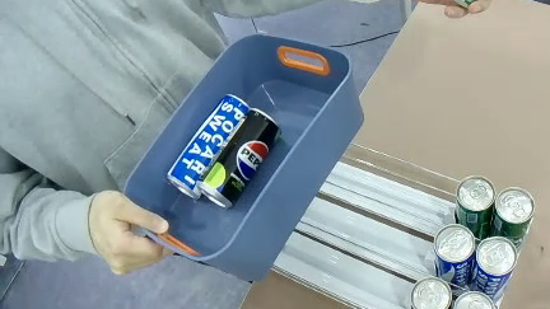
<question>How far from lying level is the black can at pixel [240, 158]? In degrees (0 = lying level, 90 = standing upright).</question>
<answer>3°</answer>
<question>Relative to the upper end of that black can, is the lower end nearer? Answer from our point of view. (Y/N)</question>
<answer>Y</answer>
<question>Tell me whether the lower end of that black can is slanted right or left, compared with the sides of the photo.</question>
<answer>left</answer>
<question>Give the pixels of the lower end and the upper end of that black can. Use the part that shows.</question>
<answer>[213, 201] and [268, 116]</answer>
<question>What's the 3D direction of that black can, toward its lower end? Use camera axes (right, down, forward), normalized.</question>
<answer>(-0.53, 0.81, -0.25)</answer>
